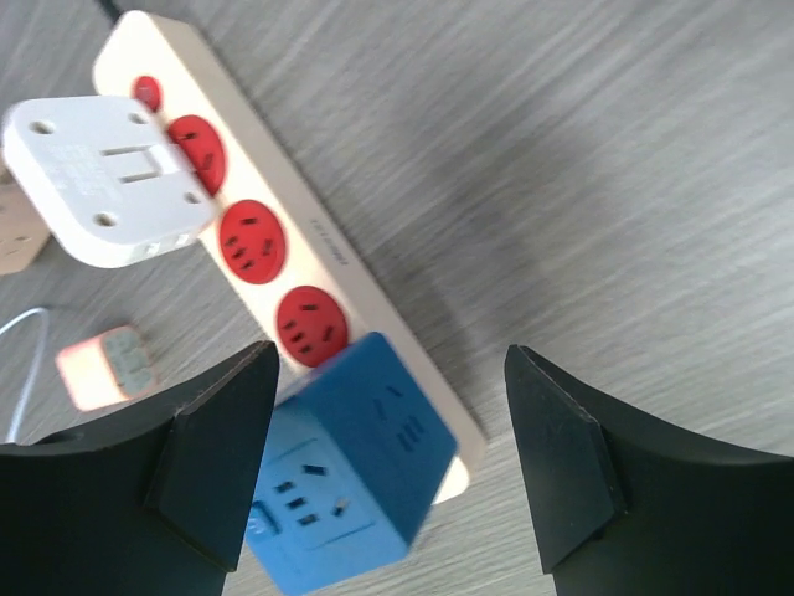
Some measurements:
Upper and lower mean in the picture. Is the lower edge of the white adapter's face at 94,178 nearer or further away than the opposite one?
nearer
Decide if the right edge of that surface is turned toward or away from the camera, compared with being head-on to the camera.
away
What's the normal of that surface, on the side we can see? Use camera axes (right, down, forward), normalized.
x=0.61, y=-0.45, z=-0.65
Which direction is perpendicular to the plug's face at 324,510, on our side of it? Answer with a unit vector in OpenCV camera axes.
x=-0.35, y=0.24, z=-0.91
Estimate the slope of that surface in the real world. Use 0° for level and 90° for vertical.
2°
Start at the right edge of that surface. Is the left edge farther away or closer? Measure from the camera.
farther away
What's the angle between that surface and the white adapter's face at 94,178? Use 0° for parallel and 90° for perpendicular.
74°
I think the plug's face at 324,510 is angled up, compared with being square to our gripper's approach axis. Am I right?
yes
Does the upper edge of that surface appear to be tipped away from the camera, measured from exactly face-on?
no
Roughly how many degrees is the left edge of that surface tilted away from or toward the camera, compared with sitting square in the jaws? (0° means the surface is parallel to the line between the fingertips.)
20° away
